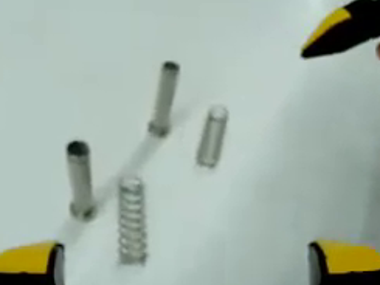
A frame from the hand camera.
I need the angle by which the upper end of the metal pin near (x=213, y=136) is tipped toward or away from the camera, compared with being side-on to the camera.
30° away

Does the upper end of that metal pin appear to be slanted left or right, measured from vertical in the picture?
Right

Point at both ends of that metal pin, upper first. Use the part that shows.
(x=220, y=105) and (x=205, y=166)

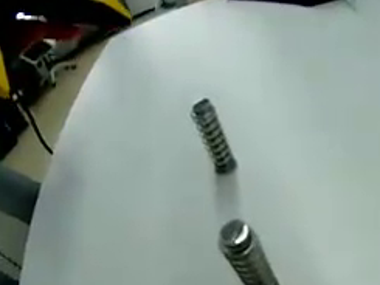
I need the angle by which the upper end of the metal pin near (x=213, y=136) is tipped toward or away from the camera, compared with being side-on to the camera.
37° toward

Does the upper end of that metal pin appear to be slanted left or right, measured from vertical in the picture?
Left

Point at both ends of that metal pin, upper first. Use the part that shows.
(x=198, y=101) and (x=229, y=172)

